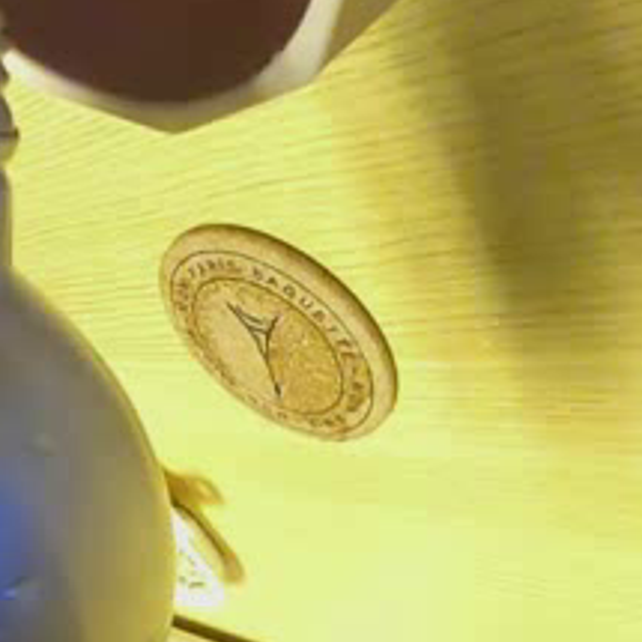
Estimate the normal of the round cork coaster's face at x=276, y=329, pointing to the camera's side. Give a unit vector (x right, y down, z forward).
(-0.50, 0.63, -0.60)
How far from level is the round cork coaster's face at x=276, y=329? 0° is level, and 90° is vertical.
2°
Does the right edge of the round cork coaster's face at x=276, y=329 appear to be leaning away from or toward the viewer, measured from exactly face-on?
Toward
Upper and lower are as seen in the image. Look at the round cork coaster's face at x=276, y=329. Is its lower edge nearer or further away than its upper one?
Further away
